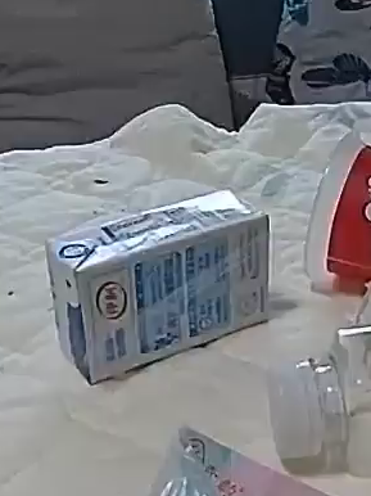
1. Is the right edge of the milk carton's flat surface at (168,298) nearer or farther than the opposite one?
Farther.
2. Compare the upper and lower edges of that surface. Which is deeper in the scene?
The lower edge.
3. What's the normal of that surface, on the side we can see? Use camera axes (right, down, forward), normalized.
[0.48, 0.36, -0.80]
